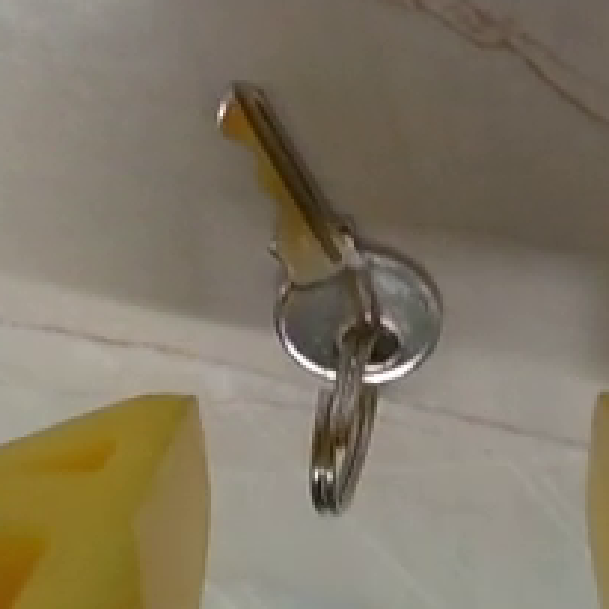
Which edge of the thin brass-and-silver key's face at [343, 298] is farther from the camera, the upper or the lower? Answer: Lower
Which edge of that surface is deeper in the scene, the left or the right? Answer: Left
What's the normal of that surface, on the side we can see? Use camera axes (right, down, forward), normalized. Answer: x=-0.17, y=0.64, z=-0.75
